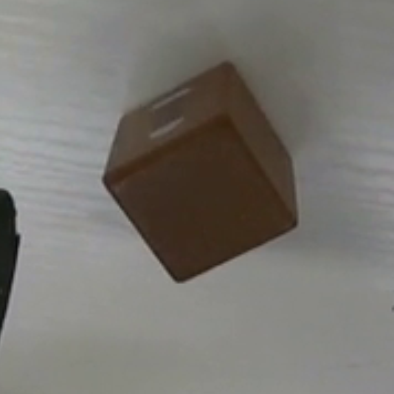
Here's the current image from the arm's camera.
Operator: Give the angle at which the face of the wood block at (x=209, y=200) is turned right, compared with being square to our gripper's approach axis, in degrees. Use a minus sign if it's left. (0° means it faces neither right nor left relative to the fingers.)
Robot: 3
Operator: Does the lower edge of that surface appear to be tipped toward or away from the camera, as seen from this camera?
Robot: Away from the camera.
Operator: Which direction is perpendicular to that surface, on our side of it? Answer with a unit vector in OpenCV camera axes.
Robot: x=-0.02, y=0.52, z=-0.86
